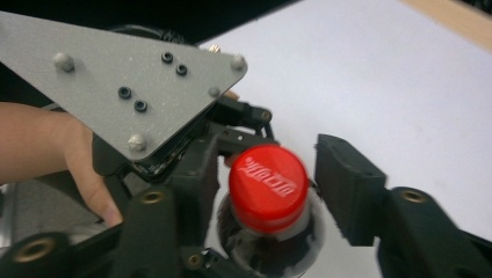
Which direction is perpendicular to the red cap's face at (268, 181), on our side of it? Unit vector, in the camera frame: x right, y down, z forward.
(-0.05, -0.57, -0.82)
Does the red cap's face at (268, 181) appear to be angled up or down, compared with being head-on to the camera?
up
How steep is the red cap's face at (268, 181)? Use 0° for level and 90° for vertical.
7°
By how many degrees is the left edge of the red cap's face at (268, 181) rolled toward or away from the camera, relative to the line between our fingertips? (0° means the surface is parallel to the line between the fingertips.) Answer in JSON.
{"direction": "away", "degrees": 3}
